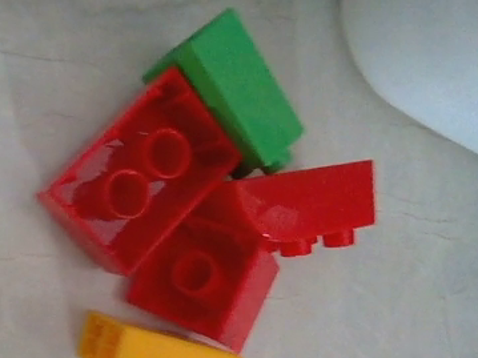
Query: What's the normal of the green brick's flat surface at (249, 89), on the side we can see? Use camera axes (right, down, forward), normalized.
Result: x=0.53, y=-0.07, z=-0.85
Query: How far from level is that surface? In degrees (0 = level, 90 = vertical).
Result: 1 degree
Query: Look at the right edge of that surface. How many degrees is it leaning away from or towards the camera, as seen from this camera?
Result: away by 33 degrees
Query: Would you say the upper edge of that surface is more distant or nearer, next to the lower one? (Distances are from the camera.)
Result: more distant
